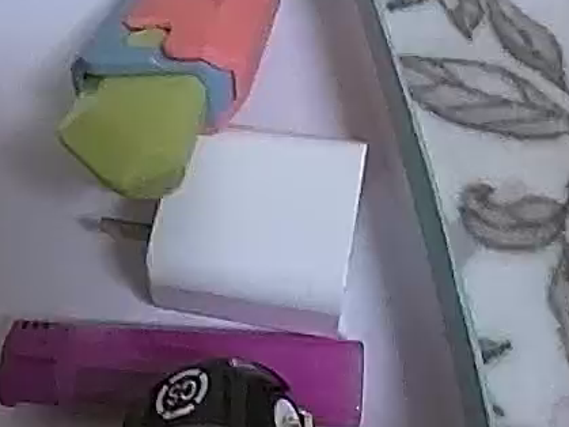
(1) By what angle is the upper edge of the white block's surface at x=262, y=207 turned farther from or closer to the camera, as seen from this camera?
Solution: 28 deg farther.
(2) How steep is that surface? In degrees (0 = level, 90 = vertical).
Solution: 3 deg.
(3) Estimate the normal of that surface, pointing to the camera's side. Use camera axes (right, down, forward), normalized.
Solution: (-0.01, -0.46, -0.89)
